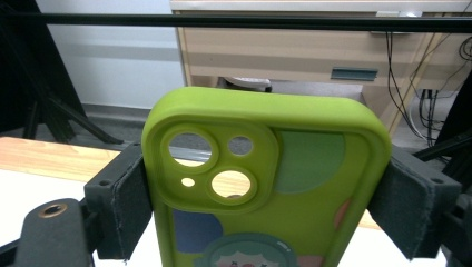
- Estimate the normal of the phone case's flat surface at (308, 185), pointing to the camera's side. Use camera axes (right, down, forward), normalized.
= [-0.02, 0.45, -0.89]
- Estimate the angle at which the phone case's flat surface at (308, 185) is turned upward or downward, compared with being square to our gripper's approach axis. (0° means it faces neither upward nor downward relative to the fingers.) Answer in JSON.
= {"direction": "down", "degrees": 9}
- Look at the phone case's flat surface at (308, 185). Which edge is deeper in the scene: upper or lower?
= the lower edge
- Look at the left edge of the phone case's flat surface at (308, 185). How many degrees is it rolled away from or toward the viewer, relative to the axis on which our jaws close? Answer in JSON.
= {"direction": "away", "degrees": 2}
